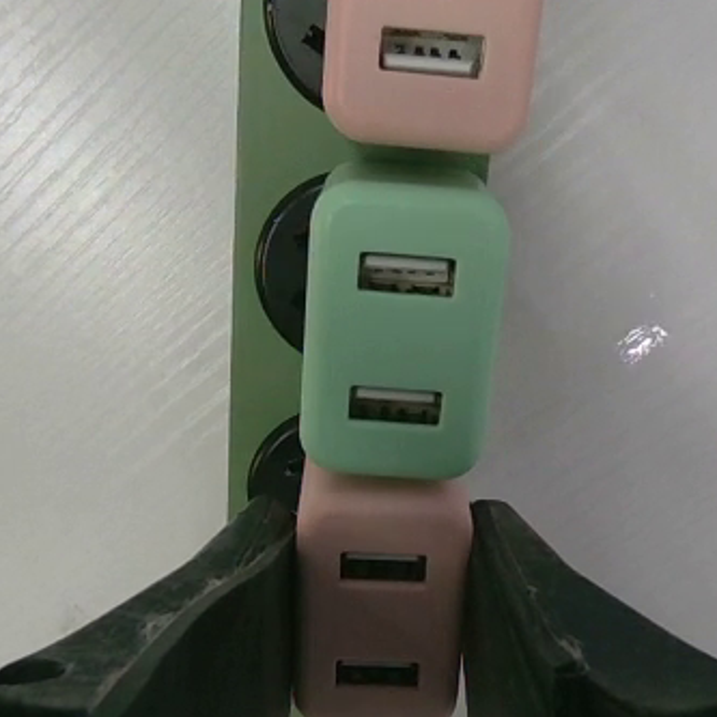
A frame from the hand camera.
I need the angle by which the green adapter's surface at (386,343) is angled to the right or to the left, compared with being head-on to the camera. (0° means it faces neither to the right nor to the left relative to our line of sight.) 3° to the left
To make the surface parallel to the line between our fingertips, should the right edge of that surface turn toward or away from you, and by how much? turn it 2° away from me
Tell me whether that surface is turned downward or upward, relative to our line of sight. downward
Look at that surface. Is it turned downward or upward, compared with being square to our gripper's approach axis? upward
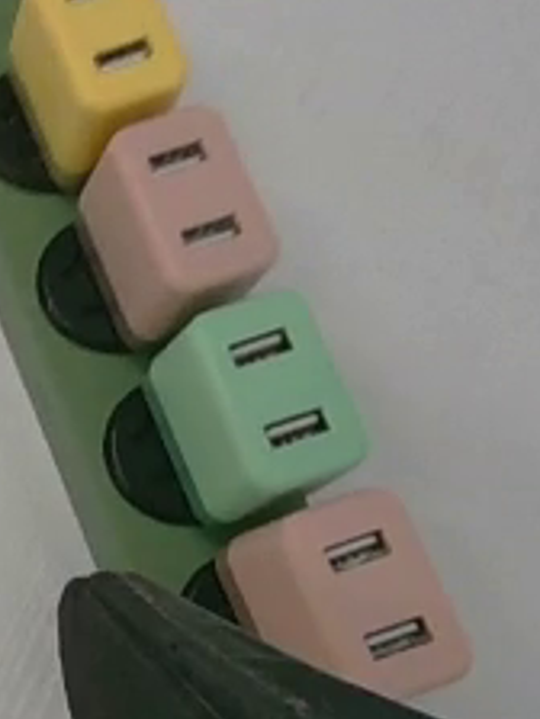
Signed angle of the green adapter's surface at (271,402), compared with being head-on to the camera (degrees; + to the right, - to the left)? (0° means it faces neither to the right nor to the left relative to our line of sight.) 17
